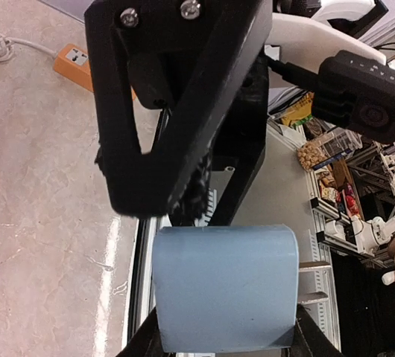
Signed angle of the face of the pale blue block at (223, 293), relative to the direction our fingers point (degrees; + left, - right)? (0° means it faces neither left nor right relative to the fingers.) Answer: -2
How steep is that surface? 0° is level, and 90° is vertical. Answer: 50°
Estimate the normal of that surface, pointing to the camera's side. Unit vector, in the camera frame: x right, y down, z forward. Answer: [-0.07, 0.02, -1.00]
